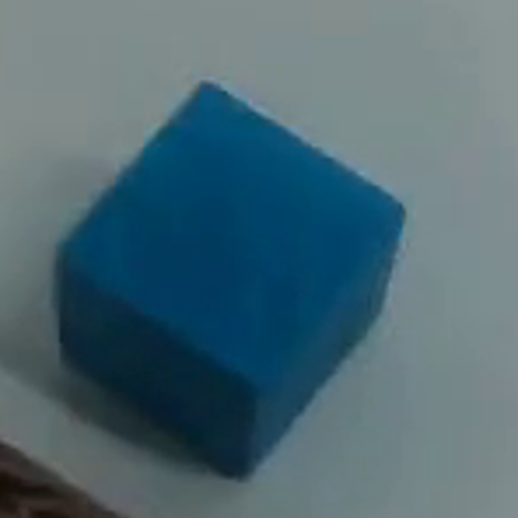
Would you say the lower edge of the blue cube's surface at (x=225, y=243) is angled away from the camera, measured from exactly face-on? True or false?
False
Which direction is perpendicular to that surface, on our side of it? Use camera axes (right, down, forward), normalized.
x=0.05, y=-0.47, z=-0.88
